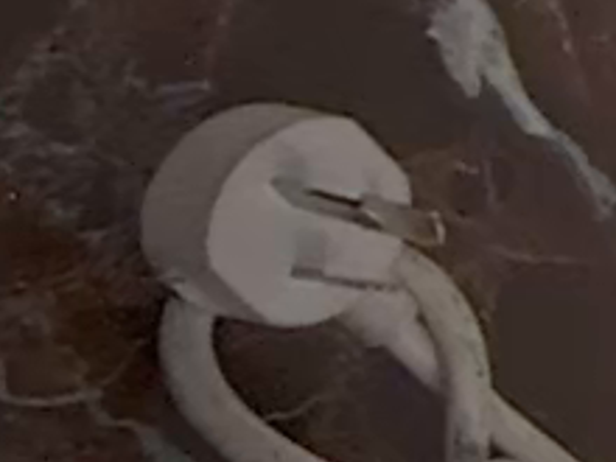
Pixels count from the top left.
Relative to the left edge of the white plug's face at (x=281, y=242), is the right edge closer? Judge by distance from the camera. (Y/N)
N
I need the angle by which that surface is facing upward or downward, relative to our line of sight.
12° downward
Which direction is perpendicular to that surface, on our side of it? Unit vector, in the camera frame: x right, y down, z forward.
(0.63, 0.16, -0.76)
